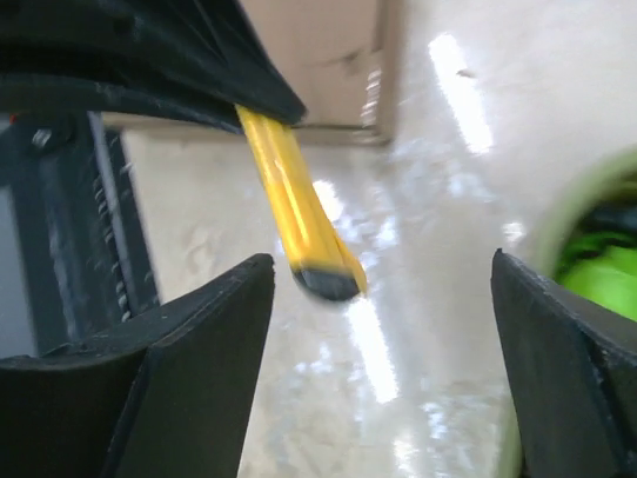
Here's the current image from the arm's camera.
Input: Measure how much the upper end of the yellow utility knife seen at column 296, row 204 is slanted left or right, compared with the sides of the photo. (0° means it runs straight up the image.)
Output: Left by 23°.
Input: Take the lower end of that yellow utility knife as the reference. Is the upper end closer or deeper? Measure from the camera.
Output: Deeper.
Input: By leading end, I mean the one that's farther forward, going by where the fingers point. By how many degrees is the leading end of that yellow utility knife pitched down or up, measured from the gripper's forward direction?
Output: Up by 21°.
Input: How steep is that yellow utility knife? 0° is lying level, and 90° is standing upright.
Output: 5°.
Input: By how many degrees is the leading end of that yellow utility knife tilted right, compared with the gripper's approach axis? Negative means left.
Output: -27
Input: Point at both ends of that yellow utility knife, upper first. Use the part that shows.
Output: column 252, row 99 and column 339, row 305
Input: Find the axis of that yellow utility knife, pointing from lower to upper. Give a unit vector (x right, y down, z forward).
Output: (-0.38, -0.88, 0.29)
